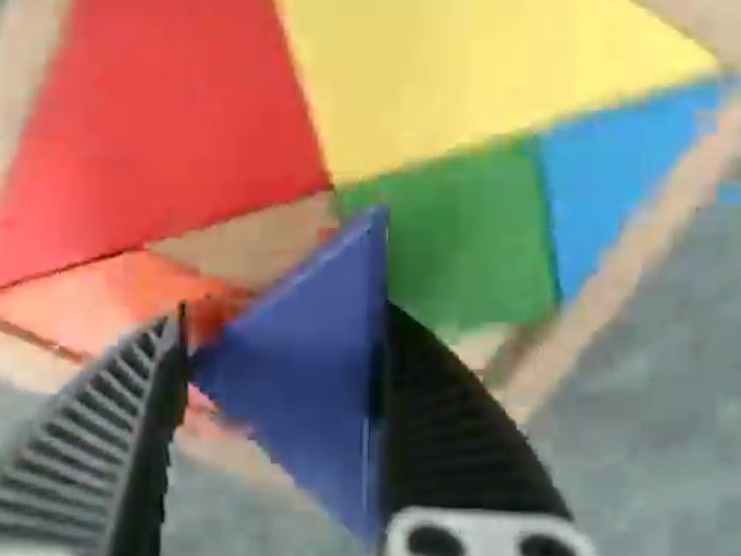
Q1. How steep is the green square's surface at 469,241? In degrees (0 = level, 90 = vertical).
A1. 3°

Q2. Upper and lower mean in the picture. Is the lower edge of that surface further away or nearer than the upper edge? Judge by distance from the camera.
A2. further away

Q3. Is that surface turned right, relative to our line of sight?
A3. yes

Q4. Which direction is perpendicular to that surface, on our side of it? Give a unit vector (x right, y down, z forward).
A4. x=0.14, y=0.41, z=-0.90

